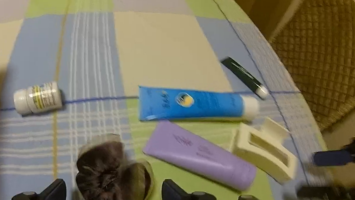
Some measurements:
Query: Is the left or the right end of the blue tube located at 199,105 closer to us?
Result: The left end
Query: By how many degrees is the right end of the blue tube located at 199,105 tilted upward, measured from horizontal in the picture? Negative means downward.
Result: -2
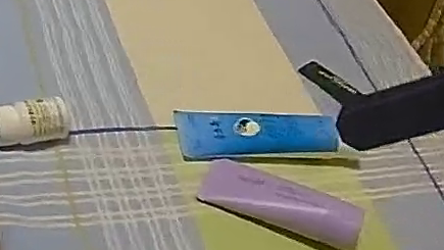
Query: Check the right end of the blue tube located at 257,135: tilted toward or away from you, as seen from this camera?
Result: Away from me
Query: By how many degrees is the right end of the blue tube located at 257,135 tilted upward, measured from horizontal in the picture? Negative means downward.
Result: 0
